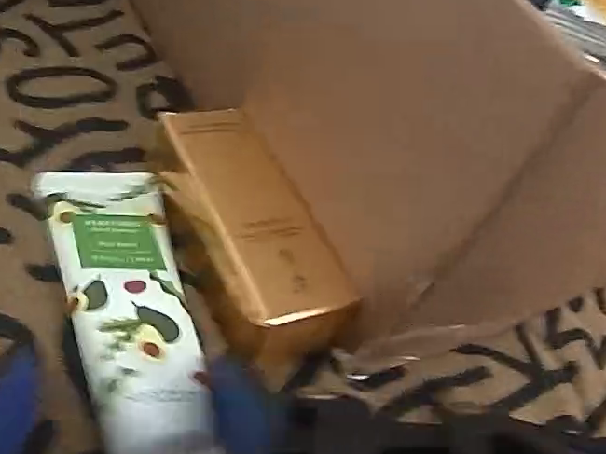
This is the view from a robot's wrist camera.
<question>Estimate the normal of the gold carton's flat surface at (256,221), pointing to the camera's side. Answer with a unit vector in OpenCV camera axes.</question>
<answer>x=0.36, y=-0.64, z=-0.68</answer>
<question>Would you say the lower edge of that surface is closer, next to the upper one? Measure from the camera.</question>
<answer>yes</answer>
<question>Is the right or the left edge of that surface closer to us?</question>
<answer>left</answer>
